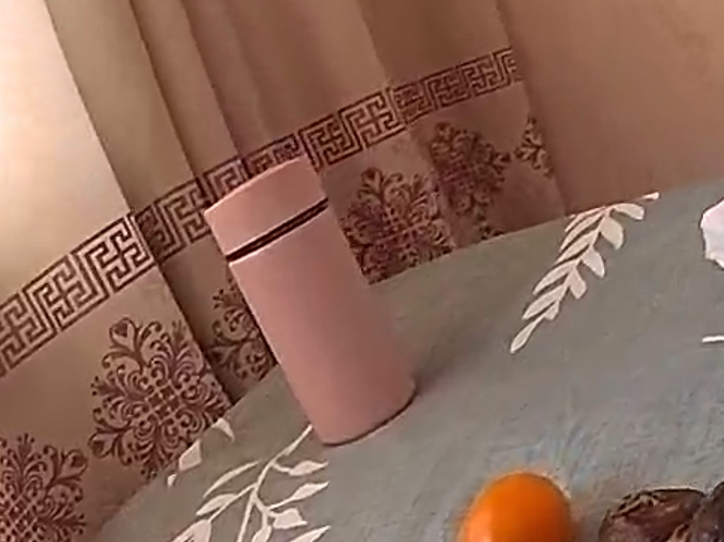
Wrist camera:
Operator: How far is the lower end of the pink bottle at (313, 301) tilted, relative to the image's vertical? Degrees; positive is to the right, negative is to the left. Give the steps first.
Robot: Ends: lower (375, 428); upper (256, 174)
Result: 25
